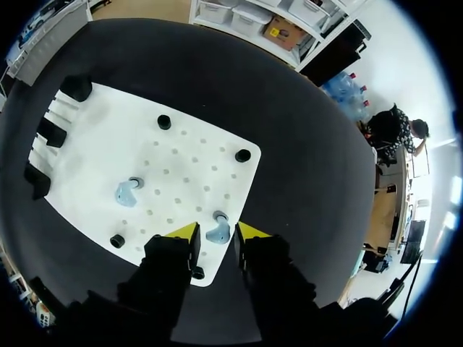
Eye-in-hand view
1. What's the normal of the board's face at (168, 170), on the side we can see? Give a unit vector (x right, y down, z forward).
[0.30, -0.10, -0.95]
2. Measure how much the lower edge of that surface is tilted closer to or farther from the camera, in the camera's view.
closer by 7°
